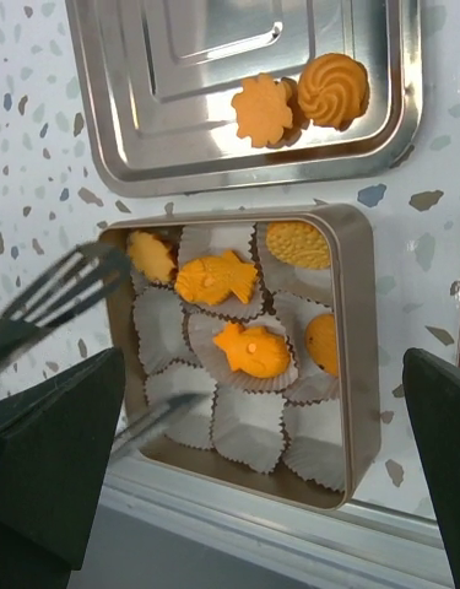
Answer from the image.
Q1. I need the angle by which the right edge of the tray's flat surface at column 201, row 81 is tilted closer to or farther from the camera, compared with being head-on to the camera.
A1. 38 degrees closer

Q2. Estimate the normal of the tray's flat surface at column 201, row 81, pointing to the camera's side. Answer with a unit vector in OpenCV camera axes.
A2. (-0.57, 0.24, -0.79)

